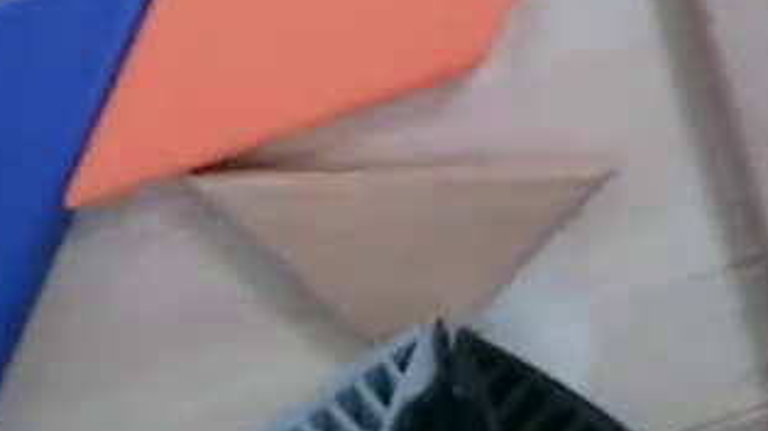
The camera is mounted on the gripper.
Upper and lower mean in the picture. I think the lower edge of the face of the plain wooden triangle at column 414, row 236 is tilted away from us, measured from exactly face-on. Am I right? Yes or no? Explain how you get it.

Normal (right, down, forward): x=-0.01, y=0.31, z=-0.95
Result: Yes

